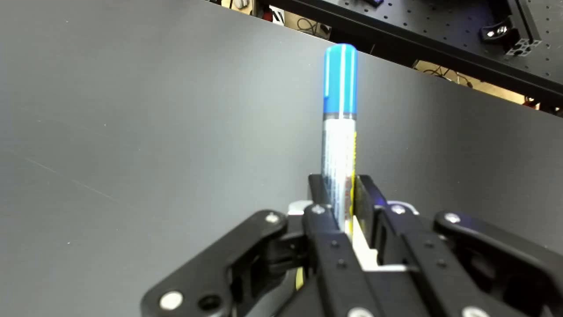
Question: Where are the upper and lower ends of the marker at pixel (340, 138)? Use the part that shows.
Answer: (339, 44) and (340, 229)

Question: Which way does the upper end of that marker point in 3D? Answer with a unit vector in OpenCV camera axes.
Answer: (0.01, -1.00, 0.07)

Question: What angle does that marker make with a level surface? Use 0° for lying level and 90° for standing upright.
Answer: 21°

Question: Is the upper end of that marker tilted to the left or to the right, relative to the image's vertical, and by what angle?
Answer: 0°

